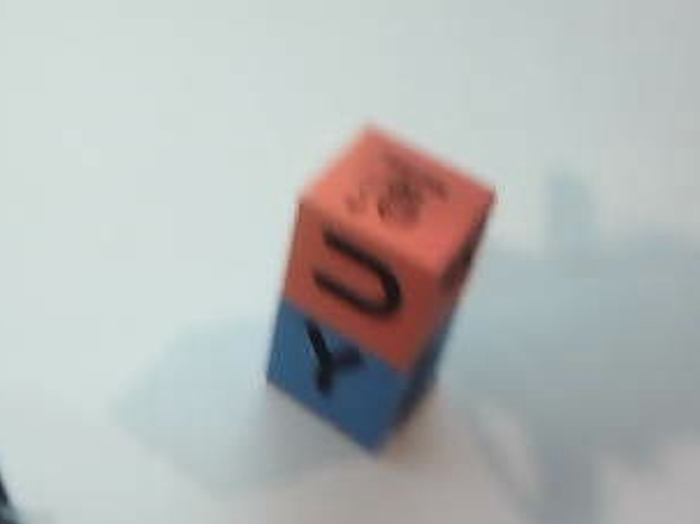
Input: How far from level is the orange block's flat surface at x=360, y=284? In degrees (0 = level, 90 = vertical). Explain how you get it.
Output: Normal (right, down, forward): (-0.51, 0.54, -0.67)
Up: (0.20, -0.67, -0.71)
Result: 89°
